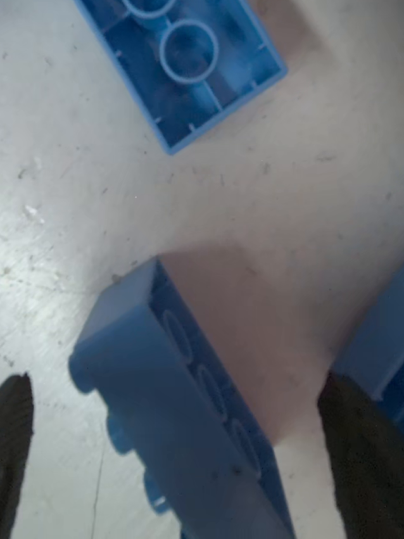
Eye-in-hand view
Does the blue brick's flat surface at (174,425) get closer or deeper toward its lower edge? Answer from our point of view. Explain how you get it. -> Normal (right, down, forward): x=0.02, y=0.30, z=-0.95
Result: deeper
